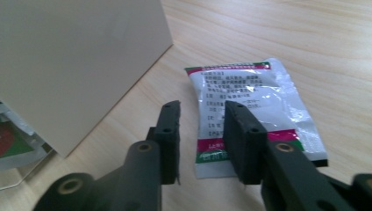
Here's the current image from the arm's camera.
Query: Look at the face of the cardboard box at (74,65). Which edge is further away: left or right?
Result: Right.
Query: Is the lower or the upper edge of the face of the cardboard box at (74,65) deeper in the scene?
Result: Lower.
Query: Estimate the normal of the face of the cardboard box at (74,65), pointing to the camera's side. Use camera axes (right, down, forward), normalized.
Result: [0.79, 0.43, -0.44]
